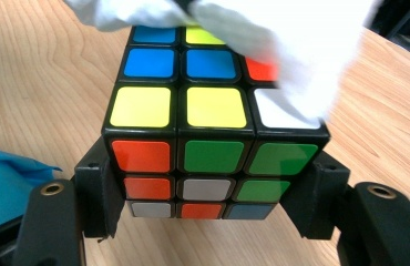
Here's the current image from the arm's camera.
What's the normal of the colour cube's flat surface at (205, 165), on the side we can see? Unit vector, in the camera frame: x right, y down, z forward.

(0.09, 0.76, -0.64)

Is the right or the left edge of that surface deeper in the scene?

right

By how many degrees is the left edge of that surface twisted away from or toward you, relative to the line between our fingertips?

0 deg

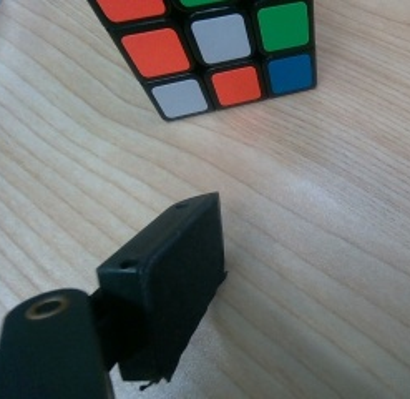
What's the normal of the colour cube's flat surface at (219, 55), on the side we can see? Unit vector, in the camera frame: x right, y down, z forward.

(0.11, 0.84, -0.53)

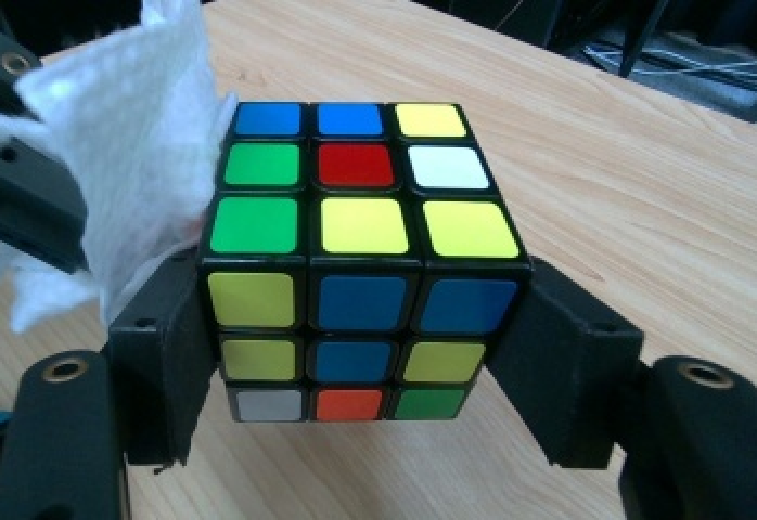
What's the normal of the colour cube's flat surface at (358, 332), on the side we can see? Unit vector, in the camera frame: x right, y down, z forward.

(0.13, 0.67, -0.73)

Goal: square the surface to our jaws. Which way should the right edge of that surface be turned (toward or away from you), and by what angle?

turn it toward me by 1 deg

